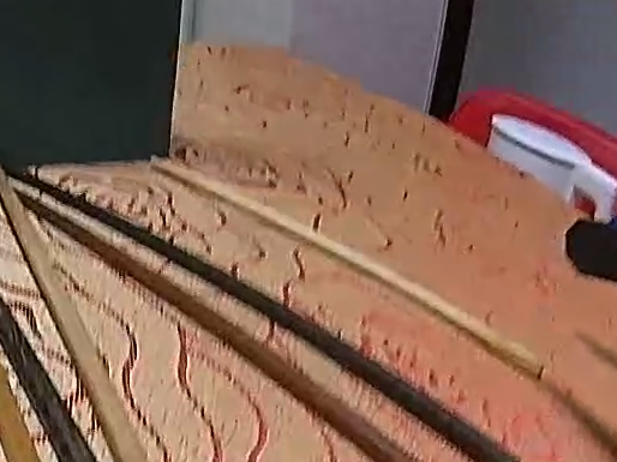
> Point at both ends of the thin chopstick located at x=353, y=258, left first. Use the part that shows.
x=152, y=163 and x=542, y=373
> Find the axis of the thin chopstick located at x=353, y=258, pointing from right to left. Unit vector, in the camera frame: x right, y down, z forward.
(-0.83, -0.39, 0.39)
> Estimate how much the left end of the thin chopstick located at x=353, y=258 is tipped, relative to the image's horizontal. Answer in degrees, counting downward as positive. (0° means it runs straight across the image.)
-28
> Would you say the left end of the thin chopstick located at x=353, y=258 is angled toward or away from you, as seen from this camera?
away
